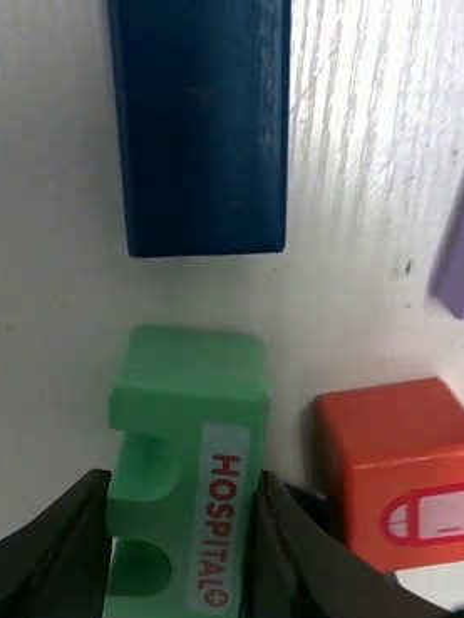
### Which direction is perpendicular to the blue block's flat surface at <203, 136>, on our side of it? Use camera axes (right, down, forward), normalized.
x=0.05, y=0.33, z=-0.94

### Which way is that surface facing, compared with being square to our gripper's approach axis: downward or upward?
Upward

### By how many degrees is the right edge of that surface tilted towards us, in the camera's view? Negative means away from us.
-1

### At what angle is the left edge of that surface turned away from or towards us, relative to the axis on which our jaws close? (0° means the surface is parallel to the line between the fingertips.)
1° towards us

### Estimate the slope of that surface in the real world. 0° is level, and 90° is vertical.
1°

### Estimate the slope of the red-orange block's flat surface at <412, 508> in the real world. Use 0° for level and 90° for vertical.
2°

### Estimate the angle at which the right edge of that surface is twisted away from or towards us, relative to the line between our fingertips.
2° away from us

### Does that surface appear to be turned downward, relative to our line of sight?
Yes

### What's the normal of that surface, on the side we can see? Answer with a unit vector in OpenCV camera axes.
x=0.06, y=0.30, z=-0.95

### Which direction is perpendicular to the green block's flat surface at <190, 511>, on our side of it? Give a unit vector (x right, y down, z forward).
x=-0.01, y=0.22, z=-0.98

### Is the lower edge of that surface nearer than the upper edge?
No

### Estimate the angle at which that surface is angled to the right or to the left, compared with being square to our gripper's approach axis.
3° to the left

